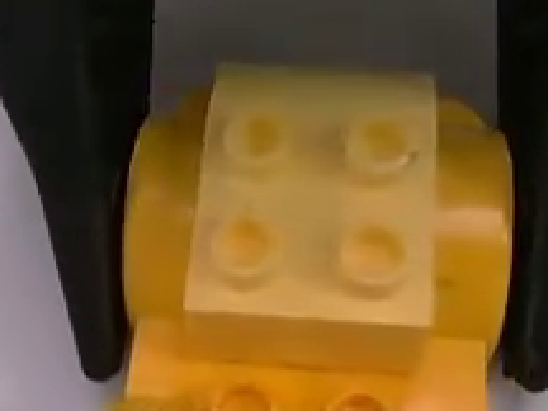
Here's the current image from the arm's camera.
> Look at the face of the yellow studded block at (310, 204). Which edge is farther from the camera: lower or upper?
the upper edge
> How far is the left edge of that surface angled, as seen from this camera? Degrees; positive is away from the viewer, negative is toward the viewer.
-3
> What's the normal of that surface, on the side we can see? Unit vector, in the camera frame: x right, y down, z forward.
x=0.01, y=-0.46, z=-0.89
